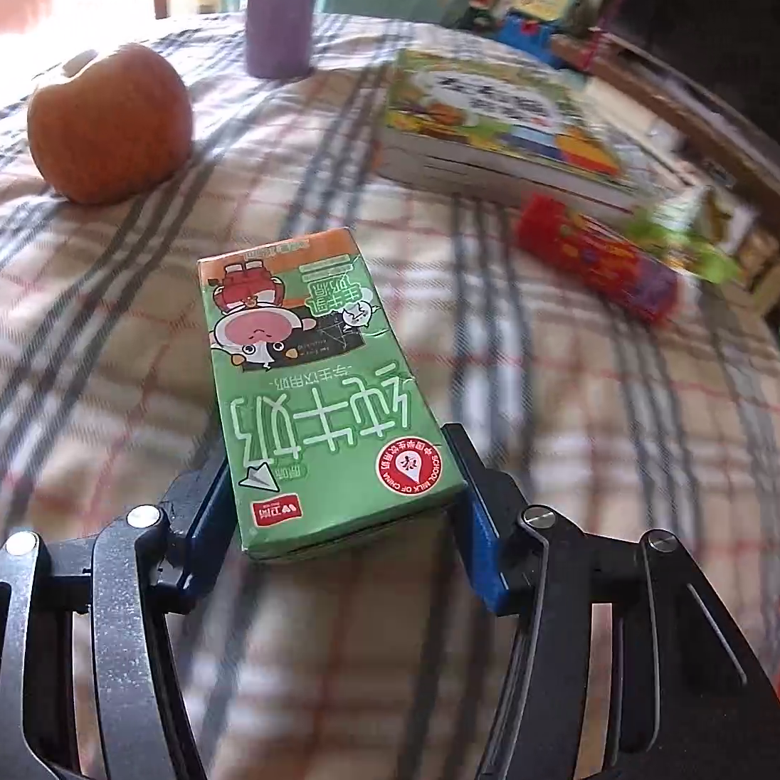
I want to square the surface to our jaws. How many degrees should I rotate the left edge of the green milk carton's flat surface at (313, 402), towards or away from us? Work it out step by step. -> Normal (right, down, forward): (0.10, -0.48, -0.87)
Line between the fingertips: (0.99, 0.00, 0.13)
Result: 0°
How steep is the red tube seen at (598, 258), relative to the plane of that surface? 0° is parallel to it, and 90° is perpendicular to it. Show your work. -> Ends: right (673, 307); left (520, 214)
Axis, left to right (right, down, forward): (0.81, 0.55, -0.20)
Other normal: (0.10, -0.48, -0.87)
Result: 0°
